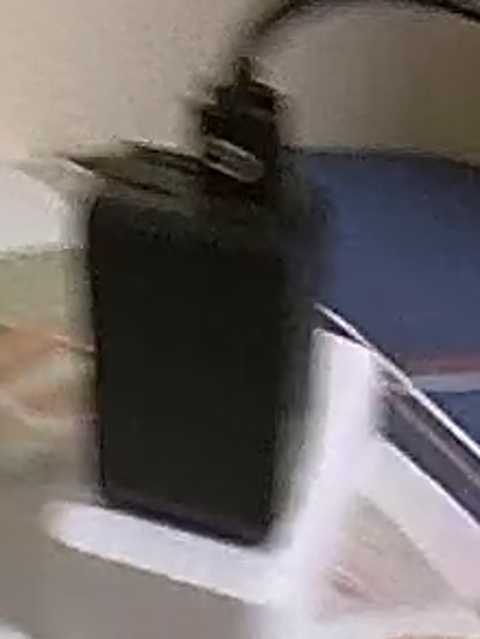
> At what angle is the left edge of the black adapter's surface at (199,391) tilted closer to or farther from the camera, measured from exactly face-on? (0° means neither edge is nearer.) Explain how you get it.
Normal (right, down, forward): (-0.19, 0.45, -0.87)
Result: 14° farther
